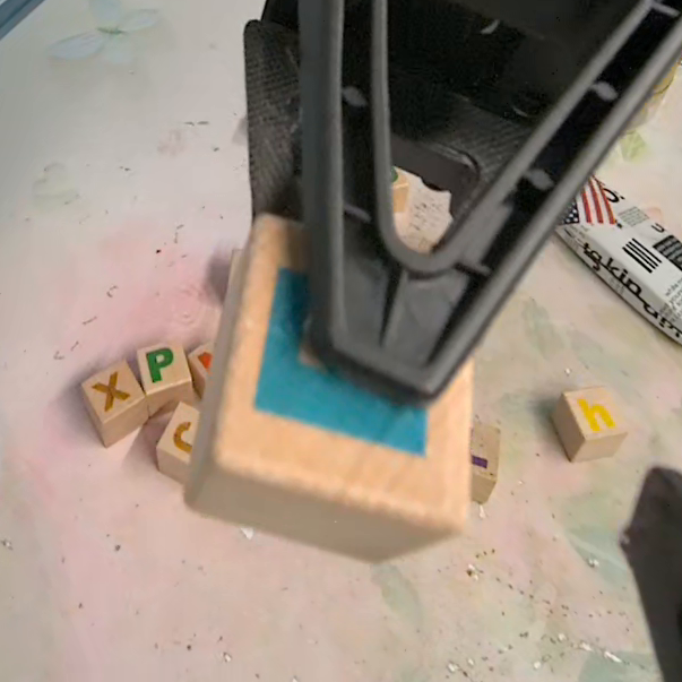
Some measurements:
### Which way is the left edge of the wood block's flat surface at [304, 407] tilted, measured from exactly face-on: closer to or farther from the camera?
Closer

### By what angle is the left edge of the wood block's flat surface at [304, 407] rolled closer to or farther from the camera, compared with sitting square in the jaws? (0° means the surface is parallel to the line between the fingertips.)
Closer by 8 degrees

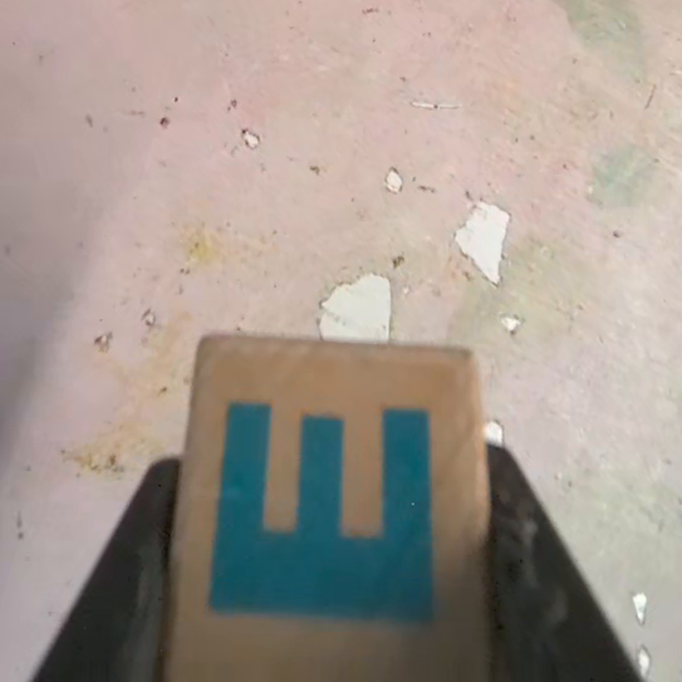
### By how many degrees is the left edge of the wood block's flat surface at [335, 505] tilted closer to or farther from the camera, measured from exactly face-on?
Closer by 2 degrees

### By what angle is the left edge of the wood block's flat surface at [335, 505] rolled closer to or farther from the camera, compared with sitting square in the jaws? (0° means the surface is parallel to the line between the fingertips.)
Closer by 2 degrees

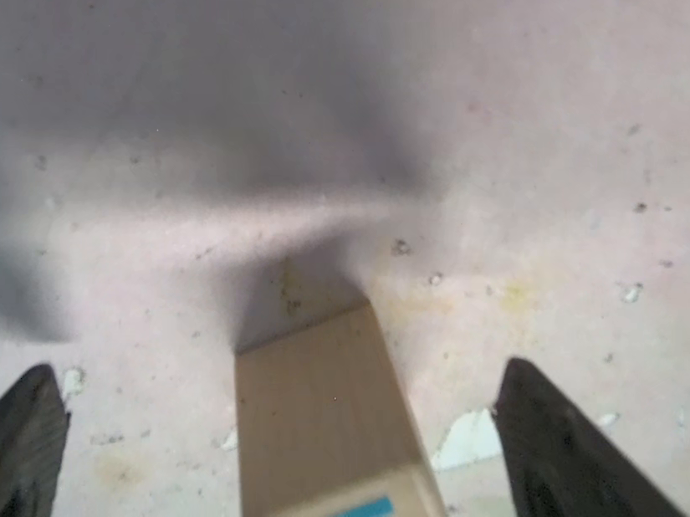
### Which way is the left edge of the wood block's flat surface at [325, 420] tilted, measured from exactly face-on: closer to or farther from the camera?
Farther

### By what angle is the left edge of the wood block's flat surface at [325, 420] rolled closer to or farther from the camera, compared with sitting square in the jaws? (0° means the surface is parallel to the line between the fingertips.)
Farther by 18 degrees

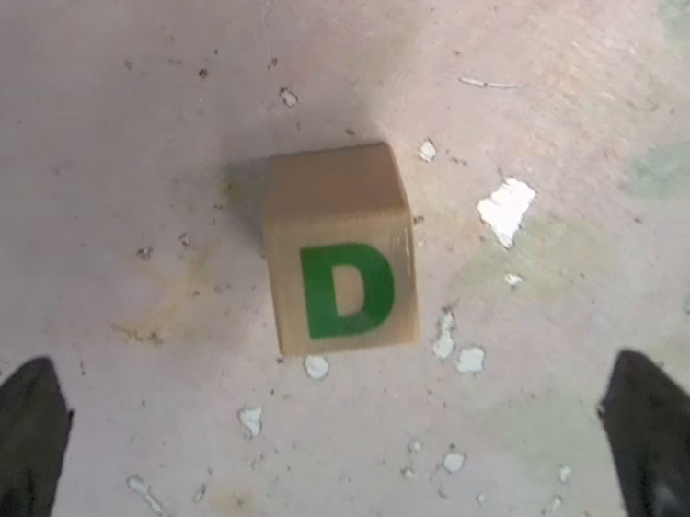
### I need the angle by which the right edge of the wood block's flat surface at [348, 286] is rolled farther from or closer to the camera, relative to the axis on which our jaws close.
0 degrees

